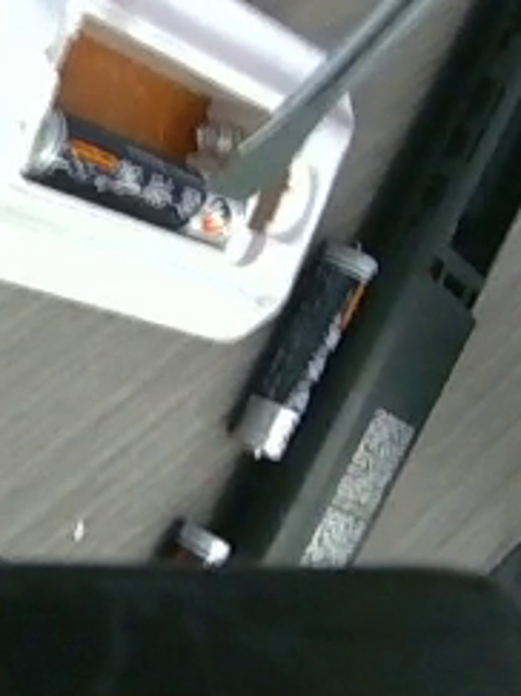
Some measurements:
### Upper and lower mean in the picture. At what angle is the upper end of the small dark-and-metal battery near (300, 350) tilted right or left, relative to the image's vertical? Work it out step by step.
Ends: upper (350, 245); lower (250, 452)
Result: 26° right.

